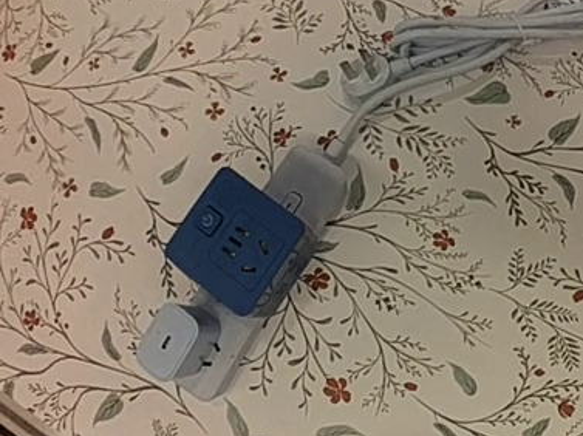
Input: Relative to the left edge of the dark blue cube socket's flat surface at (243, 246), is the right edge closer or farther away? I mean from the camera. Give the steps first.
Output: Normal (right, down, forward): x=-0.16, y=-0.18, z=-0.97
Result: closer
